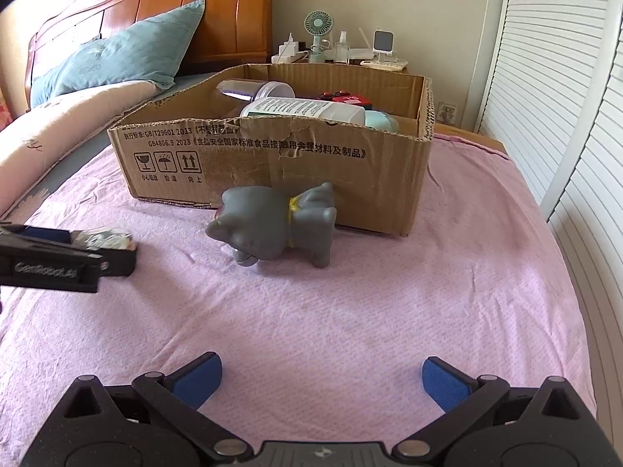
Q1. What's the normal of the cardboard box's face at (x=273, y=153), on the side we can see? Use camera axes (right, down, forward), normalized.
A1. (-0.29, 0.62, -0.73)

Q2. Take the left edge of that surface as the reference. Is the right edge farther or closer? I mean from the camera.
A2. Closer

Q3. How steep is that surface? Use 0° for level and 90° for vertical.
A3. 89 degrees

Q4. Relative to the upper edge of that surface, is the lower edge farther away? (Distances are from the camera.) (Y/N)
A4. Y

